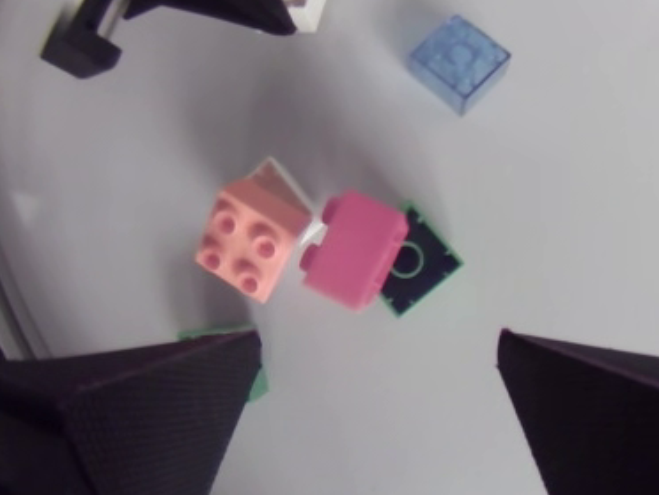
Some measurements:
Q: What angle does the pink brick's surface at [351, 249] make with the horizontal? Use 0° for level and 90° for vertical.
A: 1 deg.
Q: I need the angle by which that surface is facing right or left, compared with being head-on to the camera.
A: Left by 11 deg.
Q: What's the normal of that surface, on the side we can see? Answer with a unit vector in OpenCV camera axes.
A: [-0.24, -0.07, -0.97]
